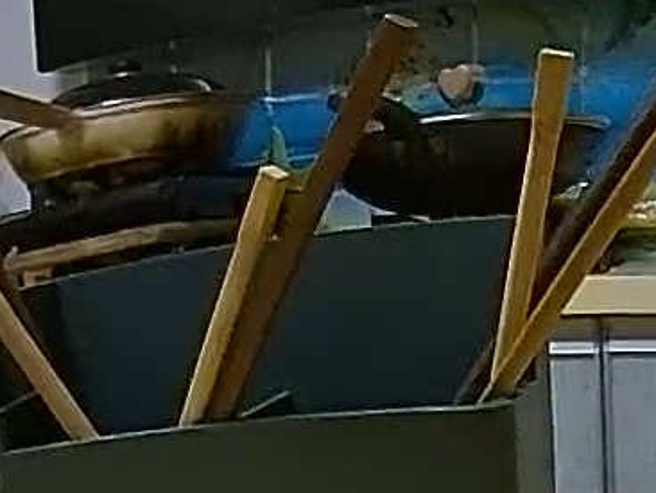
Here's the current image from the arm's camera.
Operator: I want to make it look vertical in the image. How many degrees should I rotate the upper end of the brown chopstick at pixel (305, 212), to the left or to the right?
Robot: turn it to the left by 25°
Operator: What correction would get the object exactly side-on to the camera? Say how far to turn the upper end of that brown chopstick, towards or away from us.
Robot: turn it away from us by 28°
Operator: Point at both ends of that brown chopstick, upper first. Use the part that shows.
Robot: (405, 17) and (216, 415)
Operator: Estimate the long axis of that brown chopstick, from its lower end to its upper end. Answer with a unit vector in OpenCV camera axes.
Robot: (0.36, -0.81, -0.47)
